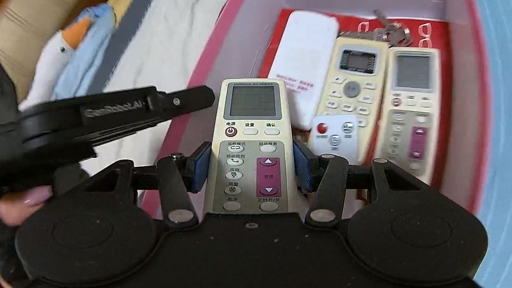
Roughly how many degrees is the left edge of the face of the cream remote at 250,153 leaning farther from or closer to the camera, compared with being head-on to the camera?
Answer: farther from the camera by 3°
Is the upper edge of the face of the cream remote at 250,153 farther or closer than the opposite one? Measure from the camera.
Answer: farther
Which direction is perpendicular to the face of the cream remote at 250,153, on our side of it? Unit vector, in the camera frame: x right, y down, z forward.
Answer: x=-0.03, y=-0.53, z=-0.85
